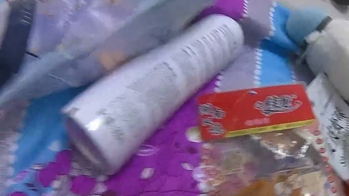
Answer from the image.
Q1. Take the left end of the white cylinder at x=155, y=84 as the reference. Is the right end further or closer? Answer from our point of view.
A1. Further.

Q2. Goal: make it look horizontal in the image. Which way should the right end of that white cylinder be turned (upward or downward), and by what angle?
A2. Turn it downward by 38°.

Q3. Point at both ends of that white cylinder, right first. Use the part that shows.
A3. x=239, y=25 and x=80, y=152

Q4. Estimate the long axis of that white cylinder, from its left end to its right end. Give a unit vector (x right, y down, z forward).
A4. [0.61, -0.53, 0.58]

